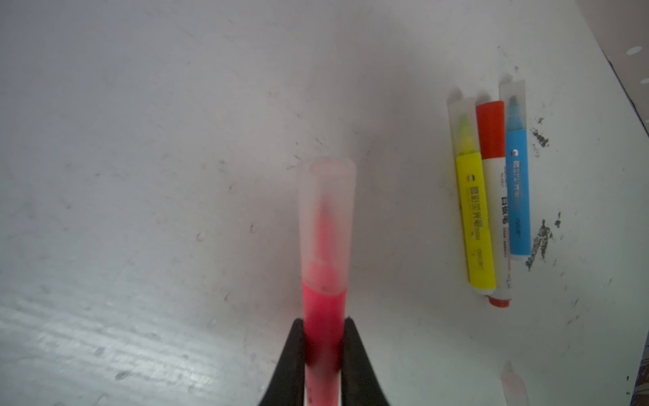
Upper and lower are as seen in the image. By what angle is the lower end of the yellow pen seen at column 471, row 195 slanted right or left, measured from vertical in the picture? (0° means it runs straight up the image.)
7° right.
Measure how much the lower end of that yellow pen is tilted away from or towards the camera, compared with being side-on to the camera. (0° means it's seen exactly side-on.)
9° away from the camera.
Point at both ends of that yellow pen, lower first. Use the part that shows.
column 483, row 294 and column 460, row 99
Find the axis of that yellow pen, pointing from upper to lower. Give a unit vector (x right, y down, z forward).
x=0.17, y=0.98, z=0.09
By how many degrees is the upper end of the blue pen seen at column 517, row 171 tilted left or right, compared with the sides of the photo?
1° left.
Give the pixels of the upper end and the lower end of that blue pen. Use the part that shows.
column 516, row 80 and column 519, row 259
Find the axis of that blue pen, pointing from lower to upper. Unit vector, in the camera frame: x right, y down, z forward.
x=-0.05, y=-1.00, z=-0.05
